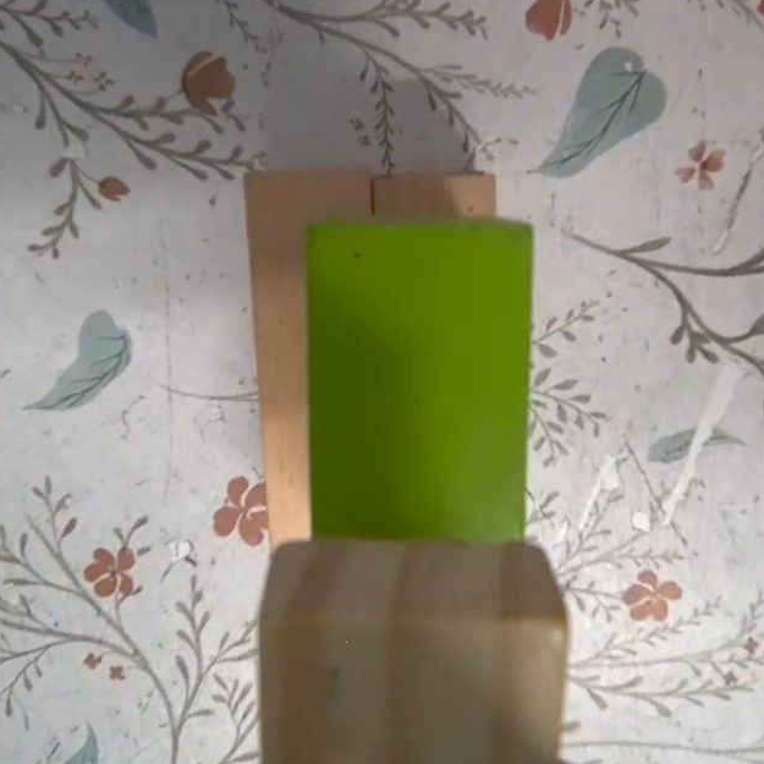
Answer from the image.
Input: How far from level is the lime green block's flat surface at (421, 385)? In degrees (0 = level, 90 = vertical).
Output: 1 degree
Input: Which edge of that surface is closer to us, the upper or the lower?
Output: The upper edge
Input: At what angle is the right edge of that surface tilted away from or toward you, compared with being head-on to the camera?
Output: 5 degrees away from me
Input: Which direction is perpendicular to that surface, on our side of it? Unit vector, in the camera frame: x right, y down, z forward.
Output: (0.03, 0.24, -0.97)
